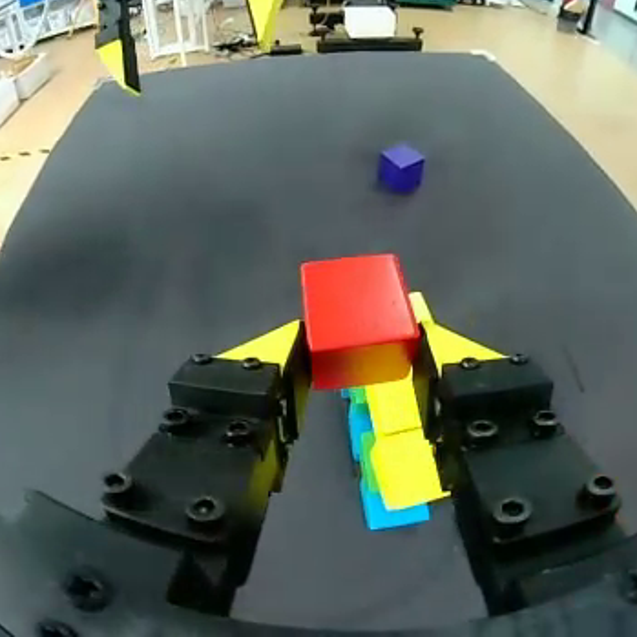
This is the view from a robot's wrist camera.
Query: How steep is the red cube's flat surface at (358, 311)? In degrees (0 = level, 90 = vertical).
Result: 3°
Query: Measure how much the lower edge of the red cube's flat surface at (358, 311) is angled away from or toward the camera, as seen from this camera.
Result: 33° toward
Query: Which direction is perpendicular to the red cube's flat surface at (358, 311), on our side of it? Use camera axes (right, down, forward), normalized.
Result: (-0.07, -0.52, -0.85)
